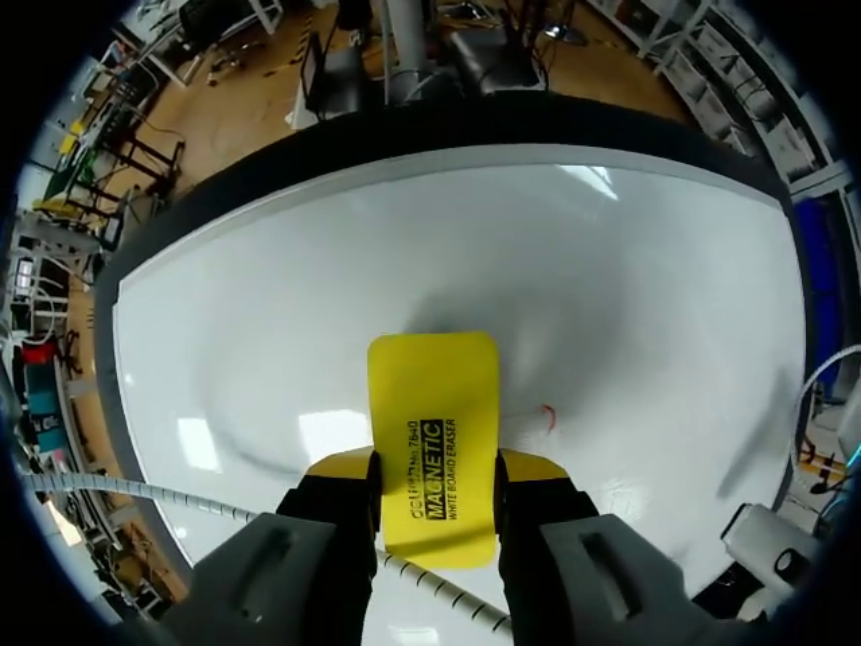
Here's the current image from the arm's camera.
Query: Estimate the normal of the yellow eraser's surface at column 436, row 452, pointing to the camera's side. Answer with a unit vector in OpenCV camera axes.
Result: x=-0.06, y=-0.12, z=-0.99
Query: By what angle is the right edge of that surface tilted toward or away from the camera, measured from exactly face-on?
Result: 3° toward
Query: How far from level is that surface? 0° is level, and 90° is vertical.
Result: 6°
